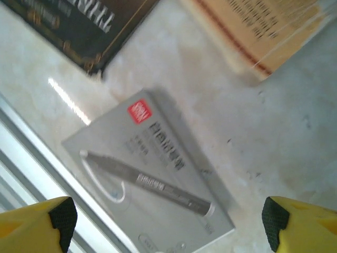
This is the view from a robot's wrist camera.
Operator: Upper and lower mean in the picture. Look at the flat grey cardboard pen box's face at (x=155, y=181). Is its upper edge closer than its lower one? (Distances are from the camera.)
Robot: yes
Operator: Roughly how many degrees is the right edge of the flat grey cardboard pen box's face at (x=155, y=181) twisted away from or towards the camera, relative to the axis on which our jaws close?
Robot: 0°
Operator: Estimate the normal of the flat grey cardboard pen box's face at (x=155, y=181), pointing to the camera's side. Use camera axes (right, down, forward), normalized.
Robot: x=0.00, y=0.10, z=-1.00
